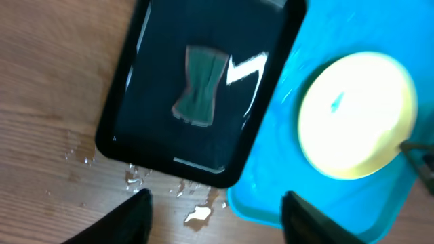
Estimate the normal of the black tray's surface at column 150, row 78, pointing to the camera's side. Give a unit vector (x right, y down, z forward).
x=0.14, y=0.19, z=-0.97
